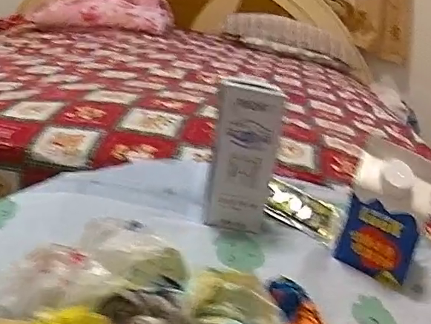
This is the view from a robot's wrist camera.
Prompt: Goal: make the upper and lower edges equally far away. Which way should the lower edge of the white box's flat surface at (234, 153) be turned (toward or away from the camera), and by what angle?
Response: turn it toward the camera by 18°

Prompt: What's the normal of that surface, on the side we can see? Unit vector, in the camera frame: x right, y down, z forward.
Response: (0.04, 0.33, -0.94)

